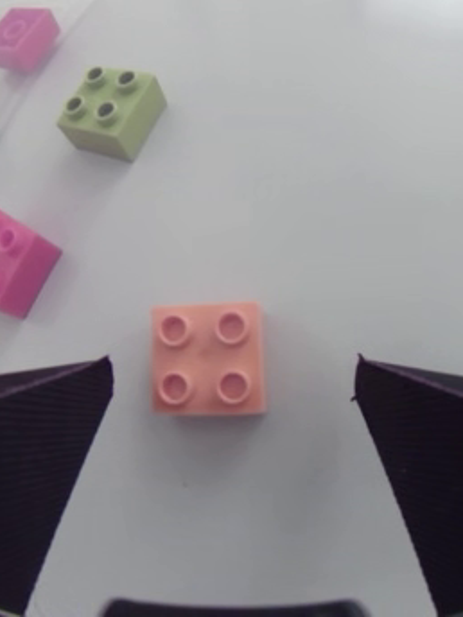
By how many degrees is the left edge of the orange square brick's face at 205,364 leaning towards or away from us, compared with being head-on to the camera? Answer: 10° away
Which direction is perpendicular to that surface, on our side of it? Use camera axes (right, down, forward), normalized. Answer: x=-0.12, y=-0.19, z=-0.97
